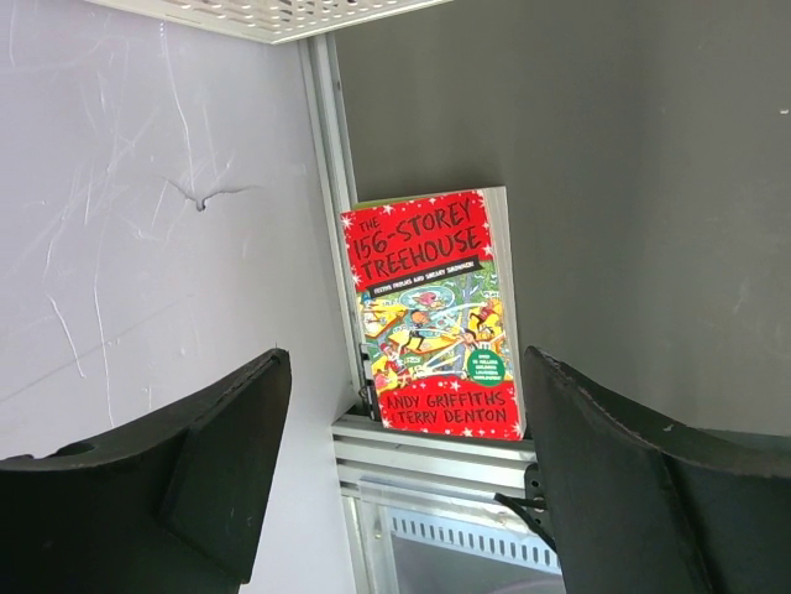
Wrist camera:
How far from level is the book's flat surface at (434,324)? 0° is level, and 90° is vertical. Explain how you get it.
Normal (right, down, forward): x=-0.48, y=0.25, z=-0.84
Up: x=-0.43, y=0.26, z=-0.86
Result: 3 deg.
